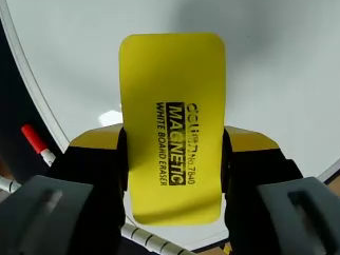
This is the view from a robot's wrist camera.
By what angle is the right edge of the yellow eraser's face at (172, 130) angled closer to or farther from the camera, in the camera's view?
2 deg closer
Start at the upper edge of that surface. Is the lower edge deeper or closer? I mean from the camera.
deeper
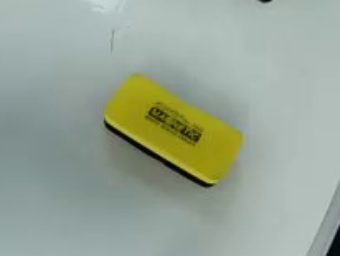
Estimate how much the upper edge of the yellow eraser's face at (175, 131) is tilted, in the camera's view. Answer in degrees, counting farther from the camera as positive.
18
